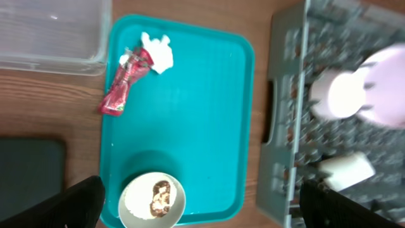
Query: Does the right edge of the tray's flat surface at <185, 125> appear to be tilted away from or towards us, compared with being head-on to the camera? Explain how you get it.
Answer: Normal (right, down, forward): (0.31, 0.03, -0.95)
Result: away
